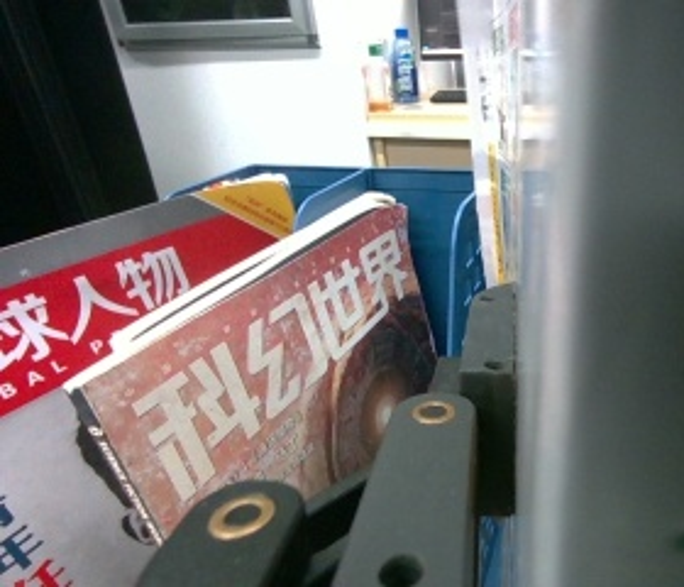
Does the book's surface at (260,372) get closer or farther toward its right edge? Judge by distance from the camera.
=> Farther
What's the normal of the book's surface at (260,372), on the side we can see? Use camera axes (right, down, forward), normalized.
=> (0.80, -0.01, -0.60)
